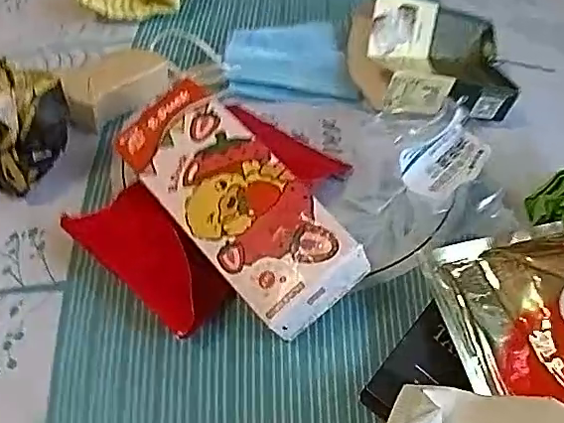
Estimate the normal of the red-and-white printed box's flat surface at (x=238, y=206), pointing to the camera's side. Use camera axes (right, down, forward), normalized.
[-0.24, -0.40, -0.89]
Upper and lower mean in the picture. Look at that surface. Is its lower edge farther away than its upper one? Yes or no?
no
